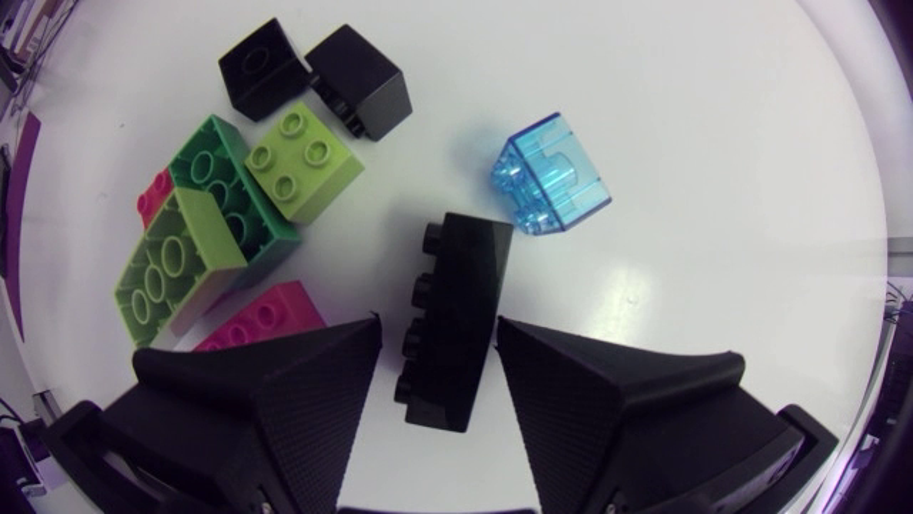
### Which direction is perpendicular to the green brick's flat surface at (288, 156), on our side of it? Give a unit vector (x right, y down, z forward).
(0.04, 0.05, -1.00)

